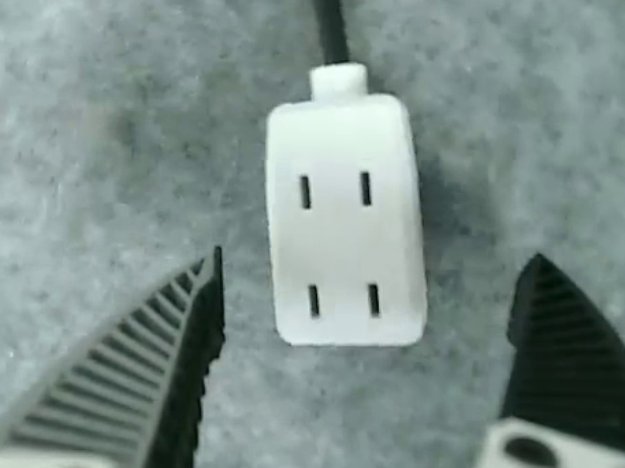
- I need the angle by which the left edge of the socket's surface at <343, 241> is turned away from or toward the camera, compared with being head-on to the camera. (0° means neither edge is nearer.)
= away by 12°
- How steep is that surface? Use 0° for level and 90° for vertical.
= 4°
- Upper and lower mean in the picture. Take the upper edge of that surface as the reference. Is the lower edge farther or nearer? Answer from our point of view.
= farther
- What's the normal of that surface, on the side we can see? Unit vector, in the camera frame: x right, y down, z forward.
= [-0.25, 0.18, -0.95]
